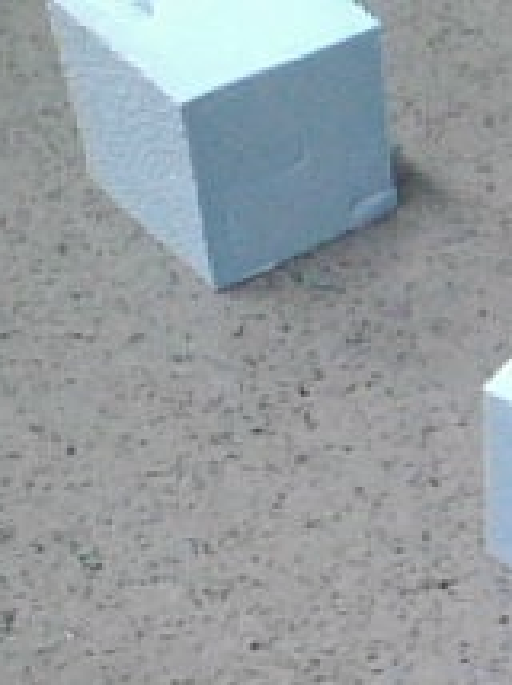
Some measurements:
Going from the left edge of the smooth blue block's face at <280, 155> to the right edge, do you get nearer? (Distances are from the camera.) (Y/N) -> N
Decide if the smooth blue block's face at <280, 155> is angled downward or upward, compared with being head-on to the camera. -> downward
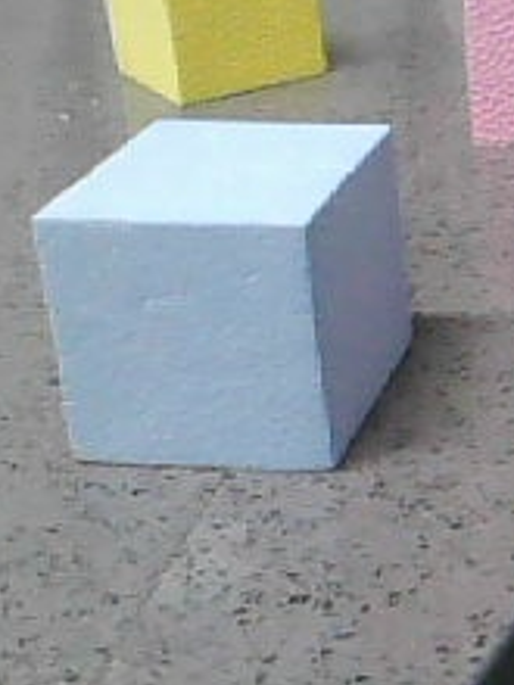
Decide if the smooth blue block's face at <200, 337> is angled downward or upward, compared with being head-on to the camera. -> downward
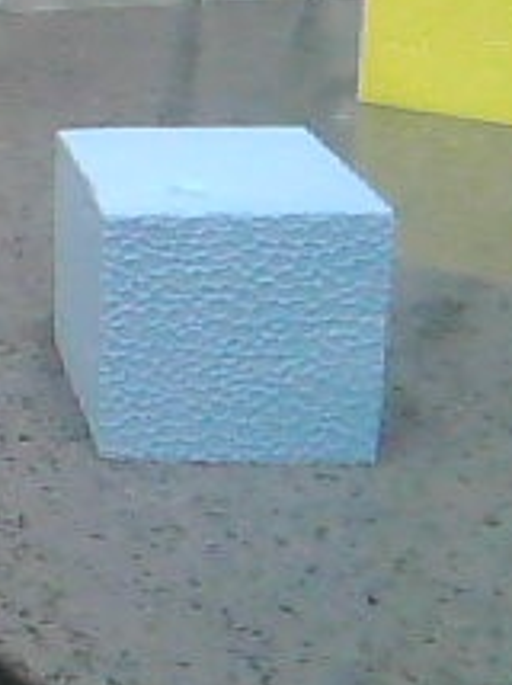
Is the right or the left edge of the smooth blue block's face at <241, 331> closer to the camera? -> the left edge
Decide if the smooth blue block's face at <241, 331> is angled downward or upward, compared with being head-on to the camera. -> downward
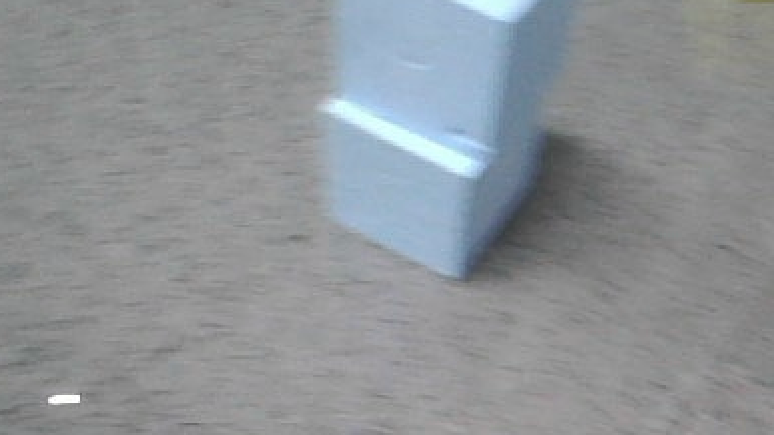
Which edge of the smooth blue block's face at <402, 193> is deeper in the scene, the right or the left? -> the left edge
